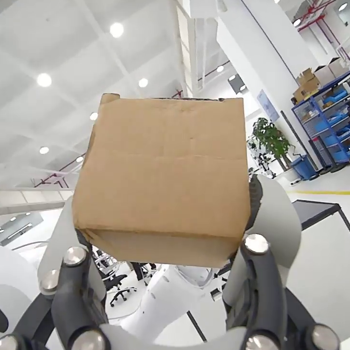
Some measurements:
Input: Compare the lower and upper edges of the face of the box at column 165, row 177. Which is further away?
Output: Upper
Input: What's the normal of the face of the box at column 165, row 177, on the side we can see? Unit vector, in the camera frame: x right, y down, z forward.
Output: [-0.05, -0.49, -0.87]
